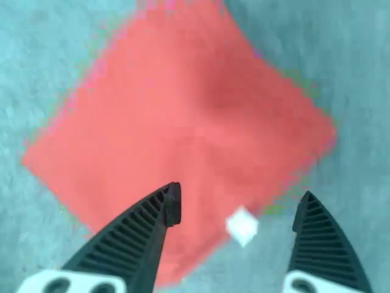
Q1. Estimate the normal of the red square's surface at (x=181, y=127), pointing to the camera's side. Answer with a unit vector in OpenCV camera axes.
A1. [-0.14, 0.14, -0.98]

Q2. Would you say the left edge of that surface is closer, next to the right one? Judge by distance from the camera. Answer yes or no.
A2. no

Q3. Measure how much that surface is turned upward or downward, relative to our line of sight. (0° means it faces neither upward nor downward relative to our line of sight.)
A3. down by 4°

